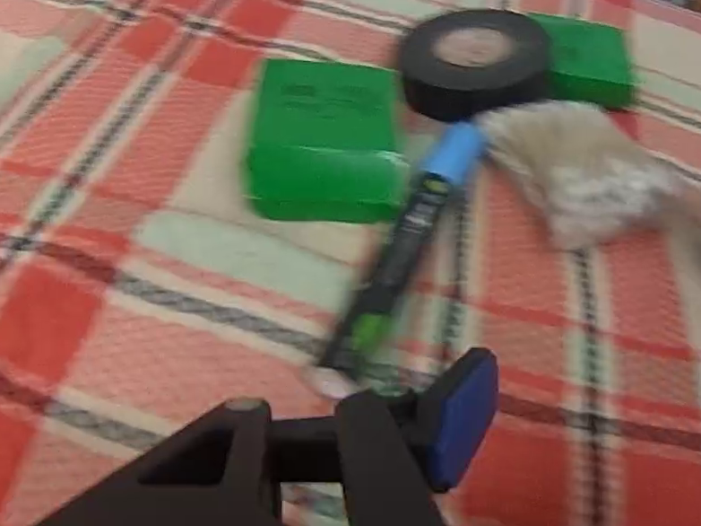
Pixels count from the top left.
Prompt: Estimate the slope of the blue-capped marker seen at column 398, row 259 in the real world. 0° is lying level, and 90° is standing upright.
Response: 5 degrees

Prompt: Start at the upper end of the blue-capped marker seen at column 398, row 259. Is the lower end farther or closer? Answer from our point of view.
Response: closer

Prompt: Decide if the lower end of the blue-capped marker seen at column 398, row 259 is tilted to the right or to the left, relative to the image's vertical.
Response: to the left

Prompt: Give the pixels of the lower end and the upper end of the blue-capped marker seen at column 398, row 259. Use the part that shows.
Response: column 329, row 397 and column 473, row 122

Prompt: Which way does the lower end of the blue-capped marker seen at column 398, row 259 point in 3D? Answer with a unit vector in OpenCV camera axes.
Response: (-0.43, 0.71, -0.55)

